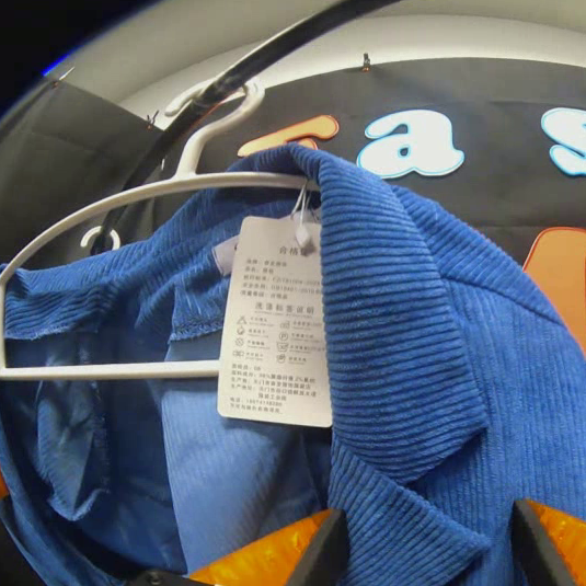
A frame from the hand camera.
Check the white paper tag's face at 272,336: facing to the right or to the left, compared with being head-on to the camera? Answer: to the left
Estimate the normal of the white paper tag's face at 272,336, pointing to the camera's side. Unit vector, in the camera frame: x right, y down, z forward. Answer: (-0.12, -0.17, -0.98)
